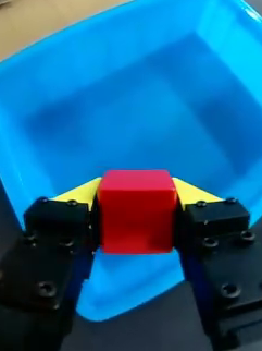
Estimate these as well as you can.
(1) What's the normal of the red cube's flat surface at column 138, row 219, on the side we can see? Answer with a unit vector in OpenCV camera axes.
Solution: [0.01, 0.23, -0.97]
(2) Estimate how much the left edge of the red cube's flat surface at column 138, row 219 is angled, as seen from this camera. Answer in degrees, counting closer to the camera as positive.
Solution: 3
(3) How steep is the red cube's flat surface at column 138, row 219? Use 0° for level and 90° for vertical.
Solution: 21°
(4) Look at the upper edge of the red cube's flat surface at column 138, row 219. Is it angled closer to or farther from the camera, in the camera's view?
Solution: Closer
